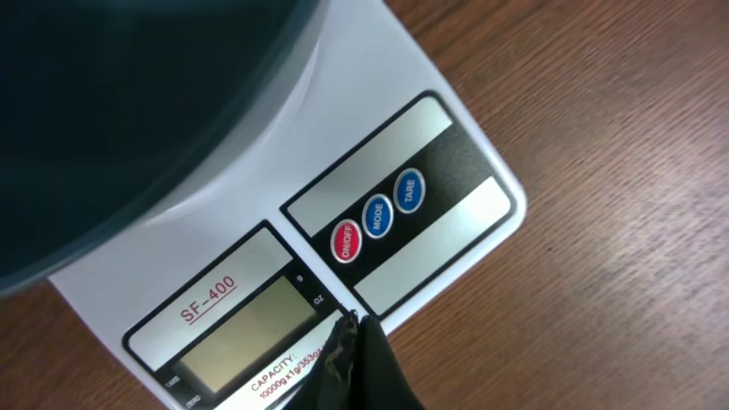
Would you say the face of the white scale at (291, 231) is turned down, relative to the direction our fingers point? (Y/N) N
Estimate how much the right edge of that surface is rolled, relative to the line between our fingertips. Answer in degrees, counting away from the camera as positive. 4
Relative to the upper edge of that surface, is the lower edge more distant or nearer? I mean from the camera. more distant
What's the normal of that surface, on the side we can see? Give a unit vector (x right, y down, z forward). x=0.08, y=0.10, z=-0.99
